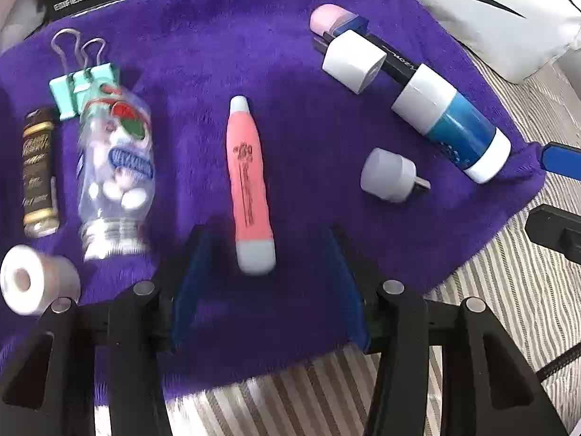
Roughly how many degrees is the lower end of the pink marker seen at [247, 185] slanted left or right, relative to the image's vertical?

7 degrees right

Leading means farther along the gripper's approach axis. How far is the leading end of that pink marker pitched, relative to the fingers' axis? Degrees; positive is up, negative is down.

49

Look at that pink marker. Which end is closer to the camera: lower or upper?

lower

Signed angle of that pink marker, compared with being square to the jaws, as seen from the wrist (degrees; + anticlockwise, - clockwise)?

10

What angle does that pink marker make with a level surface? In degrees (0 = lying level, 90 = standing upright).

1 degree

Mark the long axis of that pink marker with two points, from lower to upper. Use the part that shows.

[259, 275] and [238, 96]

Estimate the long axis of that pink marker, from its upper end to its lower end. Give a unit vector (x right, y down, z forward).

x=0.16, y=0.96, z=-0.22

